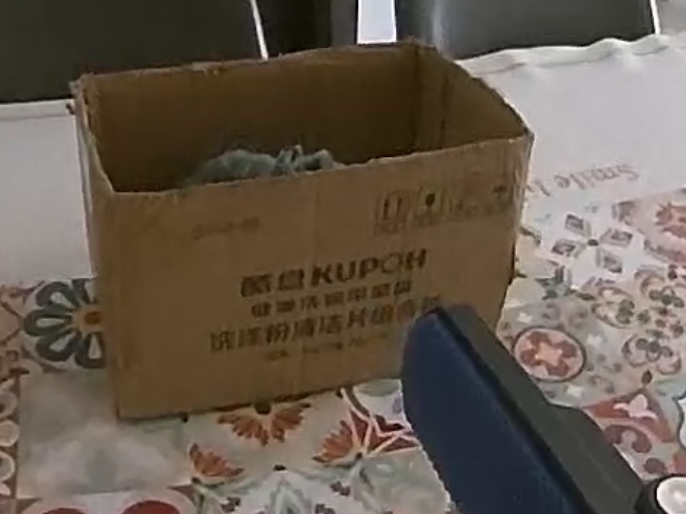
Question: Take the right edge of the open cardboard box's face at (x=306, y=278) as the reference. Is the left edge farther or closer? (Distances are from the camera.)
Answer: Closer.

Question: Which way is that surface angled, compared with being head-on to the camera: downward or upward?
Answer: Down.

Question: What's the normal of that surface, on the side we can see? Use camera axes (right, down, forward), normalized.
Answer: x=0.32, y=0.57, z=-0.76

